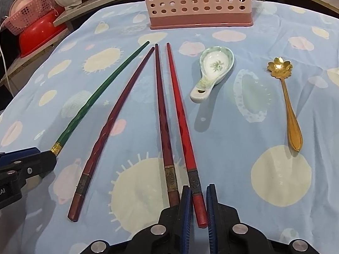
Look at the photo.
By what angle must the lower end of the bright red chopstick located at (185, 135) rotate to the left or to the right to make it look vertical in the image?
Turn it 11° left

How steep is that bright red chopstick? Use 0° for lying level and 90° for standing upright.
1°

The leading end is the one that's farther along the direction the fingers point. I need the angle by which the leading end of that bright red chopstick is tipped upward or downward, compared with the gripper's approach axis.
40° up

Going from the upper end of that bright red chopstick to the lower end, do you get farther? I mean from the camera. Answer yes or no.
No

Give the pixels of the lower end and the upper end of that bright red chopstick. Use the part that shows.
(204, 228) and (168, 43)

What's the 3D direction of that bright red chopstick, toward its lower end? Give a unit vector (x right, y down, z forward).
x=0.10, y=0.74, z=-0.66

